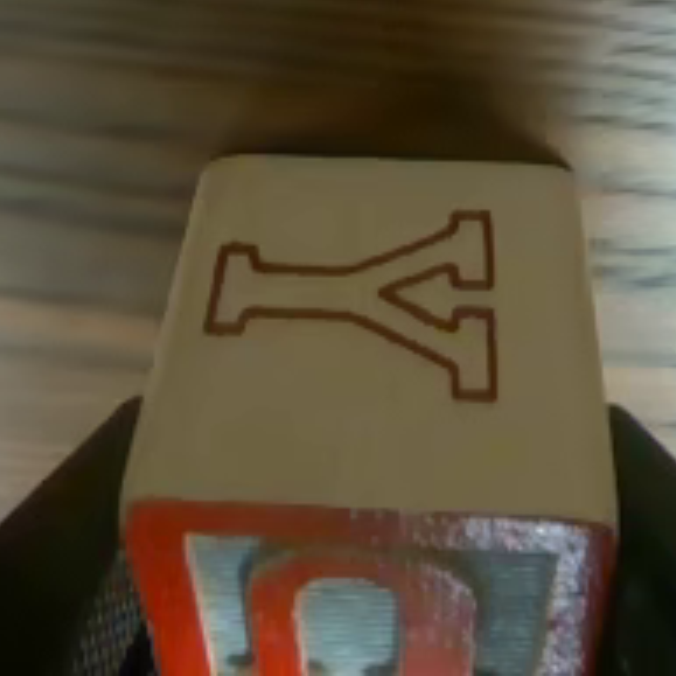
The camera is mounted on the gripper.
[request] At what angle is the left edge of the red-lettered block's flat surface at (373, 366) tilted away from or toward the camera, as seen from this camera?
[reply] 2 degrees away
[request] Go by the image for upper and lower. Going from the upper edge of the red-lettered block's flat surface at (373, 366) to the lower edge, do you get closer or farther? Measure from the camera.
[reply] closer
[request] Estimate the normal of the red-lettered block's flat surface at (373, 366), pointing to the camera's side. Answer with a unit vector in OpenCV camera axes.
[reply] (-0.05, -0.56, -0.83)
